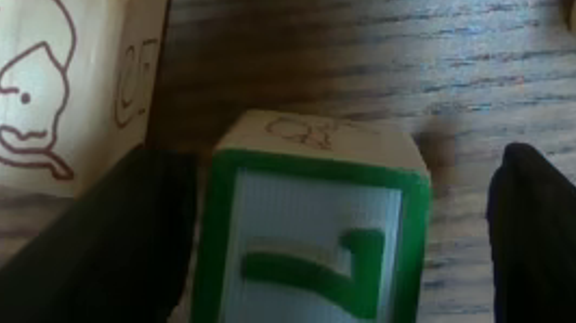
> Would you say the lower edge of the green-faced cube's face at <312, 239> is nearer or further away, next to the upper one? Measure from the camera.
Further away
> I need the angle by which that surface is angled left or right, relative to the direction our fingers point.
5° left
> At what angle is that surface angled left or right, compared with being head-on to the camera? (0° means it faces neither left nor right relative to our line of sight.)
5° left
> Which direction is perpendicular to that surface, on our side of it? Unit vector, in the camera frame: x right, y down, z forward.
[-0.12, 0.24, -0.96]
